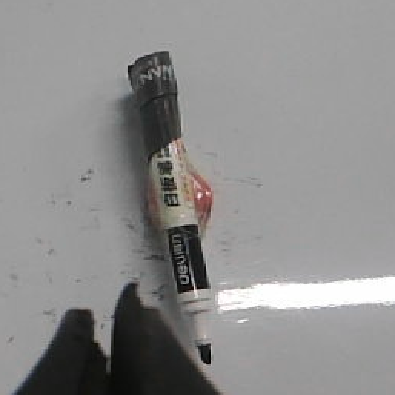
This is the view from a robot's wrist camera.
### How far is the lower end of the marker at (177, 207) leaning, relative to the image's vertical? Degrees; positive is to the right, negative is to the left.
11

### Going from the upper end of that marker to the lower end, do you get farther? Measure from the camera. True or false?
false

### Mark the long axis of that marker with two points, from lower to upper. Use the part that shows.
(208, 363) and (147, 54)

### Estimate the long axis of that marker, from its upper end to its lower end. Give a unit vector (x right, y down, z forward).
[0.20, 0.97, -0.16]

